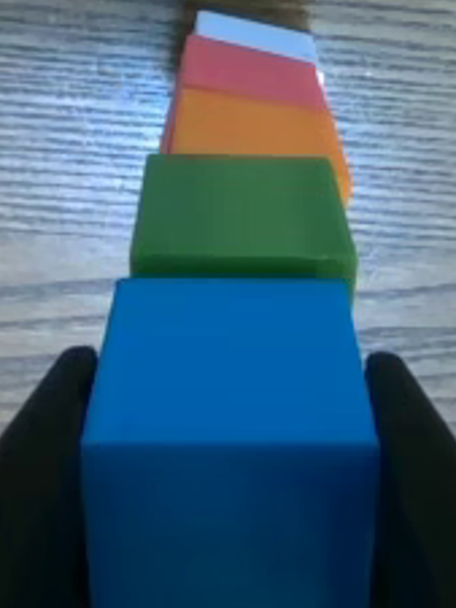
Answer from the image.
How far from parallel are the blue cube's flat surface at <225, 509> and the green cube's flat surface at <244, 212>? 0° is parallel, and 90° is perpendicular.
78°
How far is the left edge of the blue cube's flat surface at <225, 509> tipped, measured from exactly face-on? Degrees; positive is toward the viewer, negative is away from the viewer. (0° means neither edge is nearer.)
1
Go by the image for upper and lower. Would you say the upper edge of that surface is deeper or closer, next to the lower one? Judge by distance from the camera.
closer
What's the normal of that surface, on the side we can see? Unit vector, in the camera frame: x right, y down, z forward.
x=0.02, y=0.46, z=-0.89
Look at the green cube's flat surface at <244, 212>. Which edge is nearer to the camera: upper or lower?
the lower edge
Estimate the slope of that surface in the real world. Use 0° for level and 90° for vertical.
84°
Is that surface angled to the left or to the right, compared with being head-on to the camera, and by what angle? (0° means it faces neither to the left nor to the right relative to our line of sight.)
5° to the right
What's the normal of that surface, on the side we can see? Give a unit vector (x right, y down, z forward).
x=0.04, y=-0.77, z=-0.64
